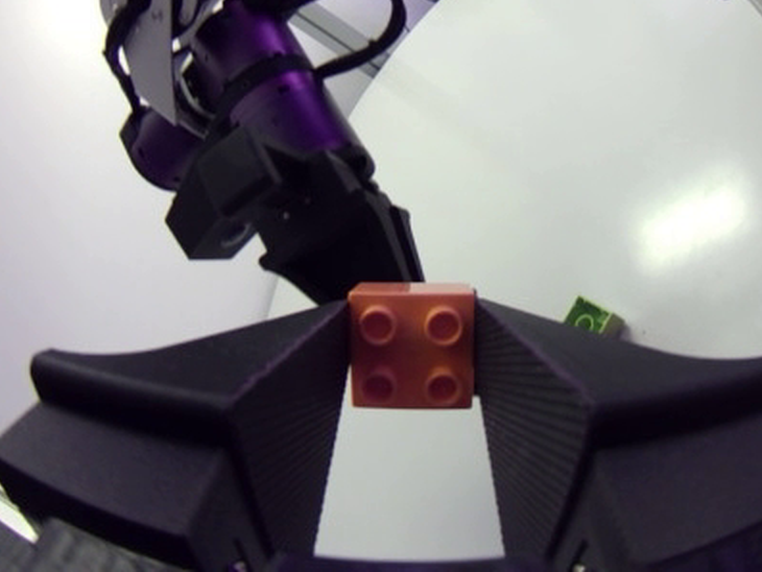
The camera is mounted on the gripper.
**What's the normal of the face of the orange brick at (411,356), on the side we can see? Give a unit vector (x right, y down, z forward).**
x=-0.11, y=0.21, z=-0.97

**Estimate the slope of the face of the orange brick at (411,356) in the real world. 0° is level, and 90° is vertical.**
61 degrees

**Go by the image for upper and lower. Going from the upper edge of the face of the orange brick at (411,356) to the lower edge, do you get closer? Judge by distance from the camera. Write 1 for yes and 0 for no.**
0

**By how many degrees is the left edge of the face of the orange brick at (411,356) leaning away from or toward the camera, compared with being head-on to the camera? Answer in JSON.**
{"direction": "away", "degrees": 3}

